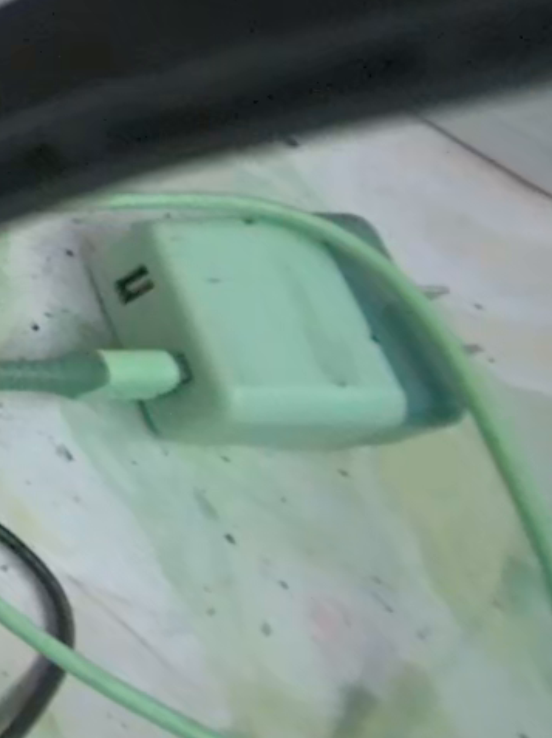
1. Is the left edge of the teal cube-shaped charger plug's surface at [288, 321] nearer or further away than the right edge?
nearer
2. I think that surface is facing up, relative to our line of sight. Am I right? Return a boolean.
true
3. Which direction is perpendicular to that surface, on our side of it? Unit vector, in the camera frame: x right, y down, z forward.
(0.52, -0.30, -0.80)
